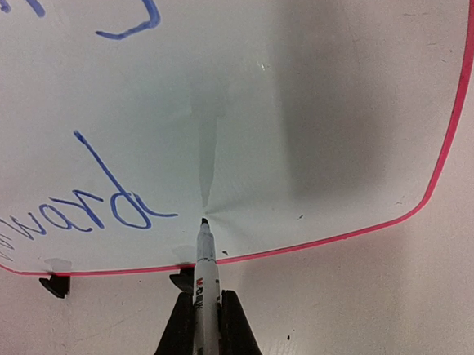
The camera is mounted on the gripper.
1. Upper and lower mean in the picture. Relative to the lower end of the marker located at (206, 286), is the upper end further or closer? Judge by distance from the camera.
further
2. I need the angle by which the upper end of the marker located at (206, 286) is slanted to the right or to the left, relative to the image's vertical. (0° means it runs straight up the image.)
left by 1°
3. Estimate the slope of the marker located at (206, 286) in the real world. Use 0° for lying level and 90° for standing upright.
47°
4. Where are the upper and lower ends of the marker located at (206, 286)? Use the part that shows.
(205, 218) and (208, 354)
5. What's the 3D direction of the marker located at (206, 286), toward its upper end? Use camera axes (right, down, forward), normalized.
[-0.11, -0.28, 0.95]
